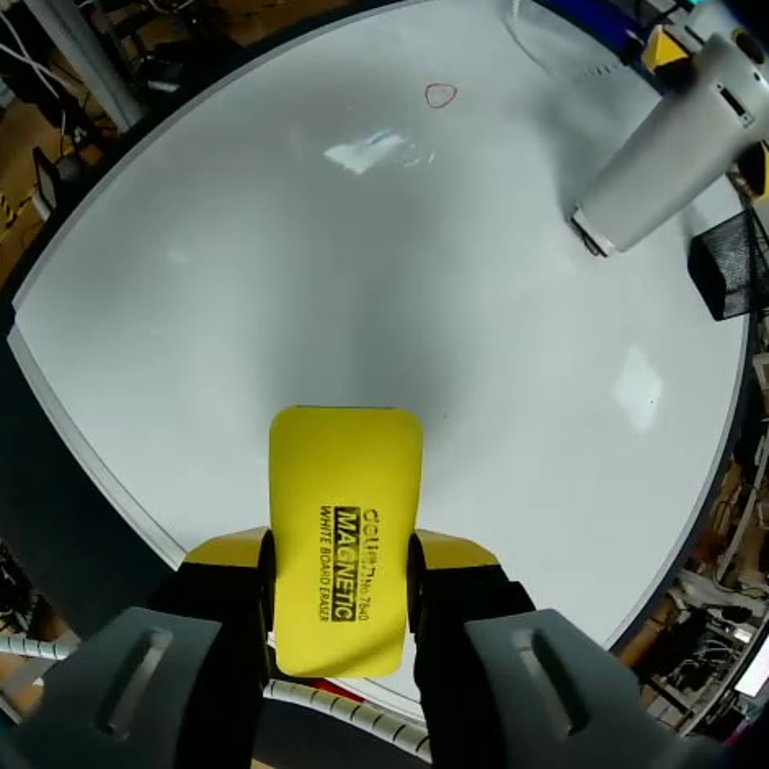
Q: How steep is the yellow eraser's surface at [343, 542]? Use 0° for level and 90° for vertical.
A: 2°.
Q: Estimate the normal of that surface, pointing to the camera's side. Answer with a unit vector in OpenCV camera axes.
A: (0.13, -0.10, -0.99)
